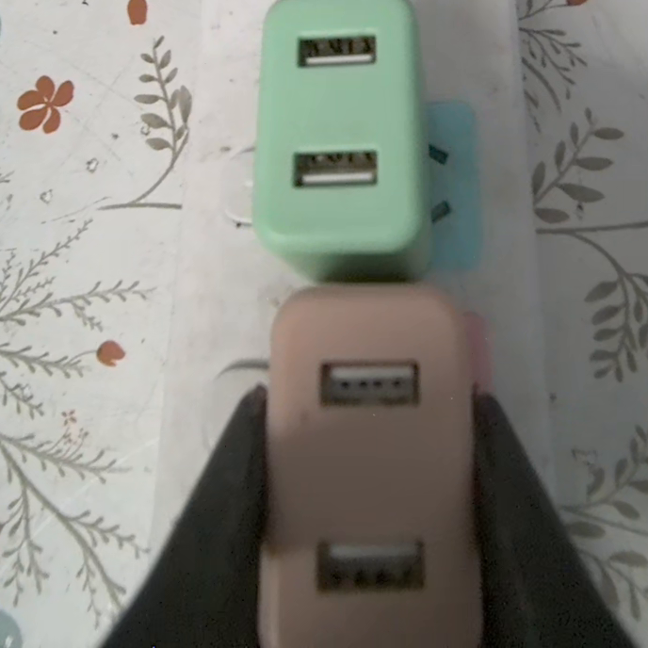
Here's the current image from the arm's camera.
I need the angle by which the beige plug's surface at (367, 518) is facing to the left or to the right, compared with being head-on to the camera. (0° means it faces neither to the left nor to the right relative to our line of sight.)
3° left
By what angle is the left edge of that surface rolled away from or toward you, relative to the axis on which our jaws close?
3° away
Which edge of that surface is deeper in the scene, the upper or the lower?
lower
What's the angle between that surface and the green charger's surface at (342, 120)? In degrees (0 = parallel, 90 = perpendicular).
6°
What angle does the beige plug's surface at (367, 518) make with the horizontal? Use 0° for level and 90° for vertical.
6°
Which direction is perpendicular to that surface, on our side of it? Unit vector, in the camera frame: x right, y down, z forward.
x=-0.12, y=0.10, z=-0.99
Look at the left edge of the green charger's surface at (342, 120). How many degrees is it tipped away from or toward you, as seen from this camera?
7° away
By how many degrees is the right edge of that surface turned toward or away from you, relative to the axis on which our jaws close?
5° toward
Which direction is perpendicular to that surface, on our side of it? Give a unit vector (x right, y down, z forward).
x=-0.15, y=0.00, z=-0.99
